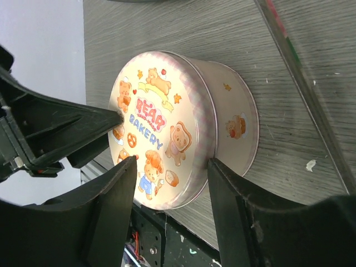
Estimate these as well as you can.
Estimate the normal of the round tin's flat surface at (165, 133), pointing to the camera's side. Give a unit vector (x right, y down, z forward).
x=-0.71, y=0.06, z=-0.70

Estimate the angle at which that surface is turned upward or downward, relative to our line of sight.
down by 5 degrees

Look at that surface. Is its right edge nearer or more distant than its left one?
nearer

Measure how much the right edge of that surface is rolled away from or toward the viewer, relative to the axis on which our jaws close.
toward by 46 degrees

